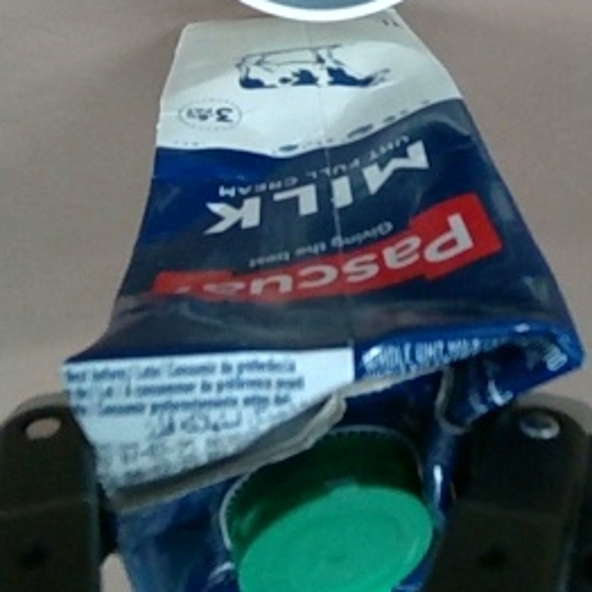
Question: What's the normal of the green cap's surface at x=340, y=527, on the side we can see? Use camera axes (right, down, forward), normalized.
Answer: (0.12, 0.54, -0.83)

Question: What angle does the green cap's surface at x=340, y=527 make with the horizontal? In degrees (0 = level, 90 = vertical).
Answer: 6 degrees.

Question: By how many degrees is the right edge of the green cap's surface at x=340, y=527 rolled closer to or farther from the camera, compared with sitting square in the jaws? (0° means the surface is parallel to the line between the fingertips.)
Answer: 11 degrees farther.

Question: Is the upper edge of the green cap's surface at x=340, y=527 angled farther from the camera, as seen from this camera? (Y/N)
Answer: N

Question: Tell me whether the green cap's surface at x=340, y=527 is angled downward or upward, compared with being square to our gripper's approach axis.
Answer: Down.

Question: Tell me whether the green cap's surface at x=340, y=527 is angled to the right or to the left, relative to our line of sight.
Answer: Right.

